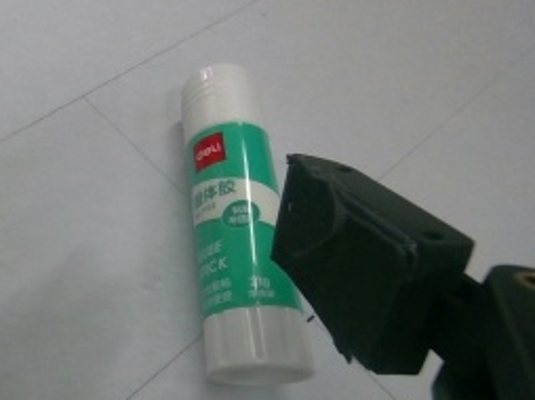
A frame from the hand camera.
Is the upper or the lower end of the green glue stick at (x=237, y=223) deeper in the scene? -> upper
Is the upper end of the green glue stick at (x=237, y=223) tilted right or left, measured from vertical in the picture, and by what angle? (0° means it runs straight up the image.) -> left by 7 deg
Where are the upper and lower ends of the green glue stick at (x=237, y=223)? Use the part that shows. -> (x=217, y=65) and (x=256, y=384)
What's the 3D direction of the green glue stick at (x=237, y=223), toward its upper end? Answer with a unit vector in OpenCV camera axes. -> (-0.14, -0.85, 0.50)
